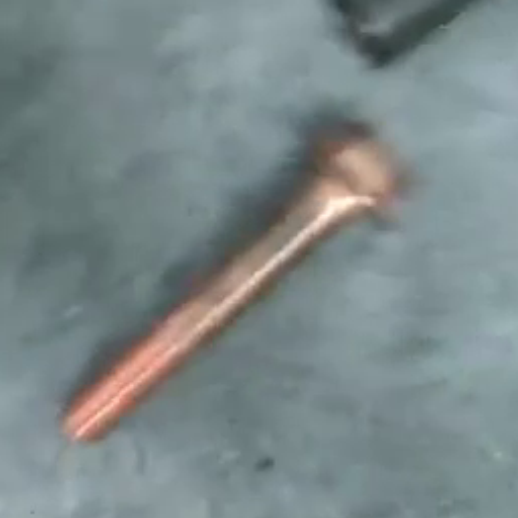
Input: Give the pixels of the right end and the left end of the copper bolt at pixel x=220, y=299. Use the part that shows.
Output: x=386, y=147 and x=68, y=437
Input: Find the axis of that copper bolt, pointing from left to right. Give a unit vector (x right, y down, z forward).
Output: x=0.73, y=-0.67, z=-0.11
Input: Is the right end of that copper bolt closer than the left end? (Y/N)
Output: Y
